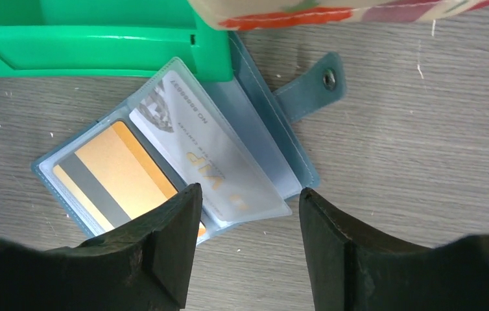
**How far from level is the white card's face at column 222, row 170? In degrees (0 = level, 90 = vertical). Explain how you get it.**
Normal (right, down, forward): x=-0.22, y=0.50, z=-0.84
Up: x=-0.10, y=0.29, z=-0.95
Result: 15 degrees.

